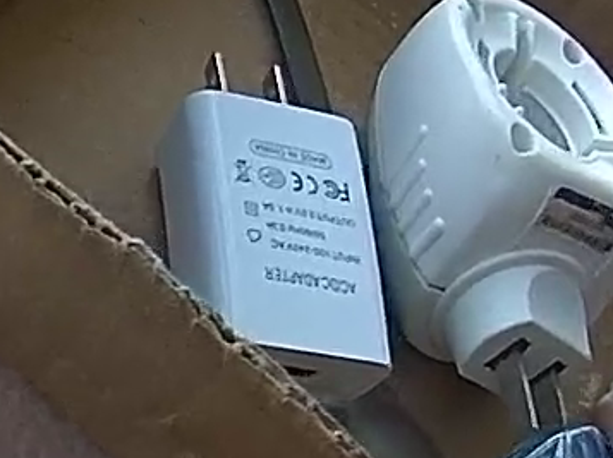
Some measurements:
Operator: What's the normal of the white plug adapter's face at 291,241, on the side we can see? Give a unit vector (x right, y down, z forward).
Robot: x=0.46, y=-0.46, z=-0.76
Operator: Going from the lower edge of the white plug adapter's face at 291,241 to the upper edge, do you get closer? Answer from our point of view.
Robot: Nope.
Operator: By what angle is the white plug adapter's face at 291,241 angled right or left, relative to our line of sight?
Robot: Right by 30 degrees.
